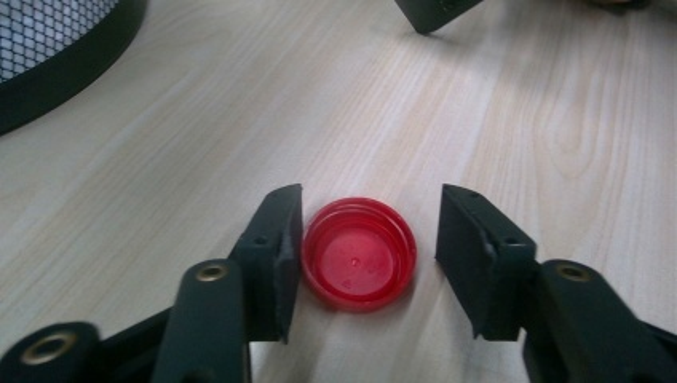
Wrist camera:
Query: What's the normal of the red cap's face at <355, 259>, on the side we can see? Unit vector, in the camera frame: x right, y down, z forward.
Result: (0.04, -0.52, -0.86)
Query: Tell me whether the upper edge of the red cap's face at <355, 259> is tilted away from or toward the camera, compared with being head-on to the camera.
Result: away from the camera
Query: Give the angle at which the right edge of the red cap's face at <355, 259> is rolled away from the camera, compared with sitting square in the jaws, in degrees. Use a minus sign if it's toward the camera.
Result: 3
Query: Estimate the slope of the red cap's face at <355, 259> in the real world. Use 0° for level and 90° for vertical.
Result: 1°
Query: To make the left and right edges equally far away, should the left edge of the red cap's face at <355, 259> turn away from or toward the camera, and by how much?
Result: turn it 5° away from the camera
